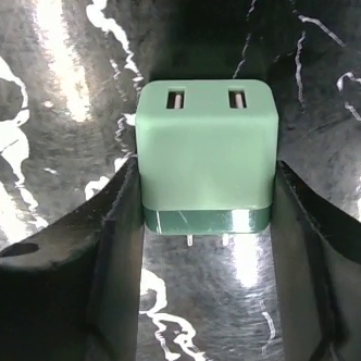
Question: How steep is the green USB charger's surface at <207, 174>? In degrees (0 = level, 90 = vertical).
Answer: 11°

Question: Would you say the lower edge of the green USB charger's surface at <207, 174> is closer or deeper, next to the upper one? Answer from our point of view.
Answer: deeper

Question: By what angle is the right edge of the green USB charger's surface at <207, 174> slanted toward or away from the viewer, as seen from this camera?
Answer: 2° toward the viewer

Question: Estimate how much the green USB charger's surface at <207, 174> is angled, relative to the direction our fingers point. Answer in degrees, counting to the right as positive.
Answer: -1

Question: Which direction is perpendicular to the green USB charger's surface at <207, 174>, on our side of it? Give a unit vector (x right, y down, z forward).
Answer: x=-0.08, y=0.52, z=-0.85

